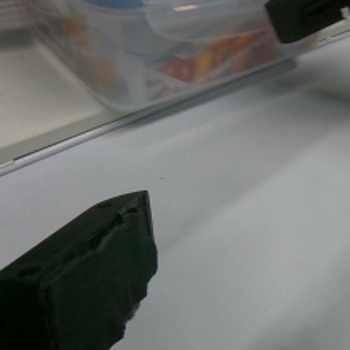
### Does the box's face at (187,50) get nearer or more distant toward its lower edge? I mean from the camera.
More distant.

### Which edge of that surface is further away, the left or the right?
Right.

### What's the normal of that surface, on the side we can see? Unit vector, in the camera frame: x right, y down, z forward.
x=0.53, y=0.70, z=-0.48

